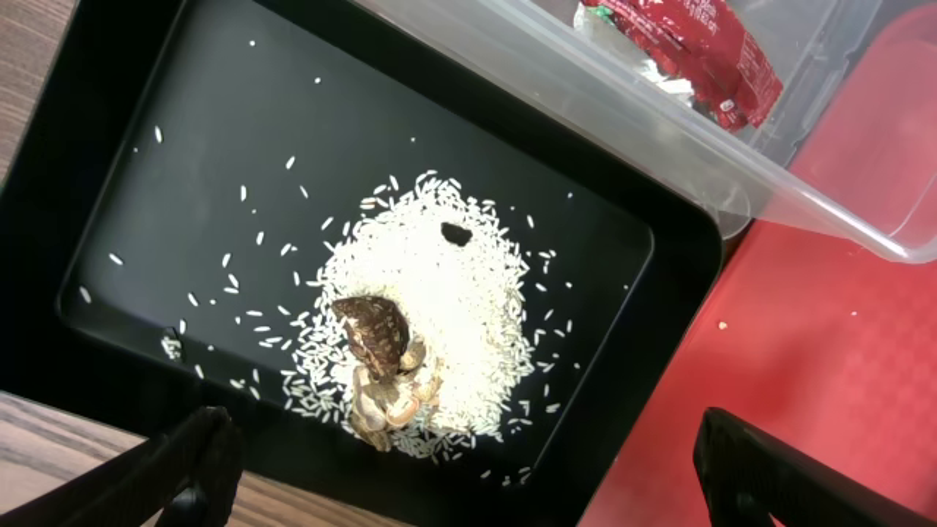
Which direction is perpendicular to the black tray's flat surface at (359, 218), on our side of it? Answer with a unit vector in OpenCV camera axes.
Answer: x=0.17, y=0.17, z=-0.97
